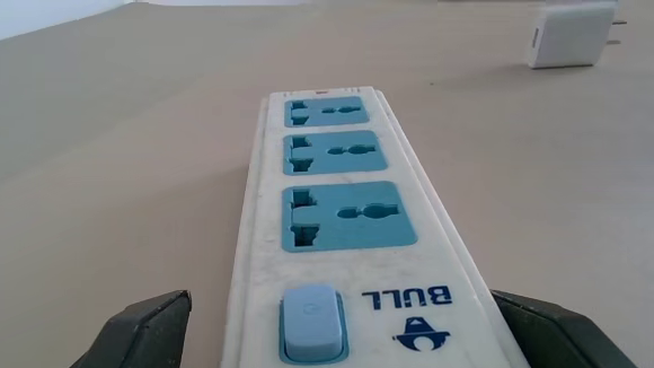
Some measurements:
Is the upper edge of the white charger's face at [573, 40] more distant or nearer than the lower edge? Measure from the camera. nearer
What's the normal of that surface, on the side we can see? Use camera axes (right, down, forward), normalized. x=0.03, y=0.46, z=-0.89
